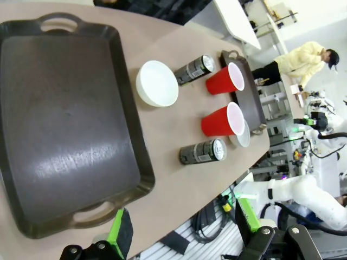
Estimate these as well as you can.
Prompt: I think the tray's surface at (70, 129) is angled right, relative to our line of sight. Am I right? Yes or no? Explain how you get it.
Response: Normal (right, down, forward): [0.69, -0.20, -0.69]
Result: Yes

